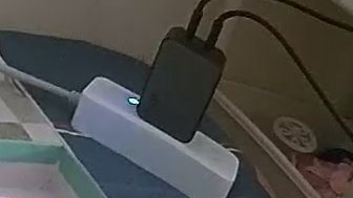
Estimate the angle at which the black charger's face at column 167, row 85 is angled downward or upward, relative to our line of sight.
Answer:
17 degrees down
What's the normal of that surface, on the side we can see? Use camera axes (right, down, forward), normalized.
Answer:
x=-0.19, y=0.31, z=-0.93
